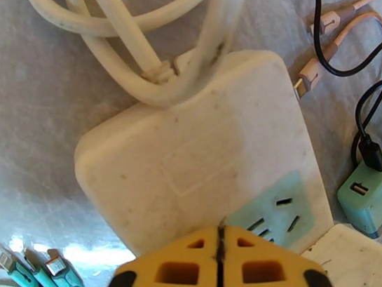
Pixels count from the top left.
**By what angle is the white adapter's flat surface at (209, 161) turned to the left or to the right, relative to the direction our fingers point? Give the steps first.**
Normal (right, down, forward): x=0.32, y=0.26, z=-0.91
Fingers: x=0.06, y=-0.62, z=0.78
Result: 24° to the right

